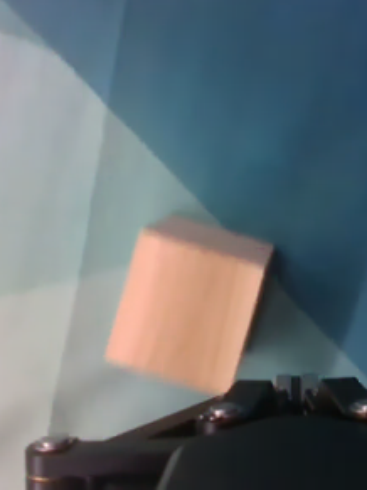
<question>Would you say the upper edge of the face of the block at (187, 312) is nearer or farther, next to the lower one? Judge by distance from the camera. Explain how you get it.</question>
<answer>Normal (right, down, forward): x=-0.19, y=0.17, z=-0.97
Result: nearer</answer>
